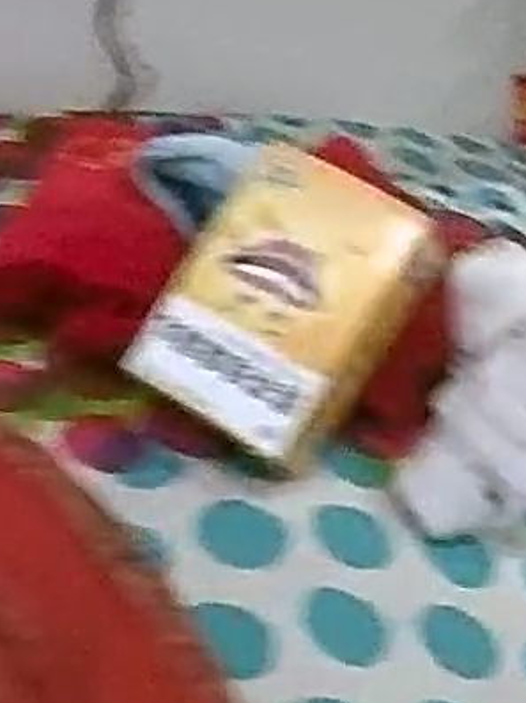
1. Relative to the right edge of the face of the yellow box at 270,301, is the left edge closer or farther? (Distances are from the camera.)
farther
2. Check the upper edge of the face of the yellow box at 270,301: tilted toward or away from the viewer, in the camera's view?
away from the viewer
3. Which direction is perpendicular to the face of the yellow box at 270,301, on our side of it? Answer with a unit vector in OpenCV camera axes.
[-0.21, -0.24, -0.95]
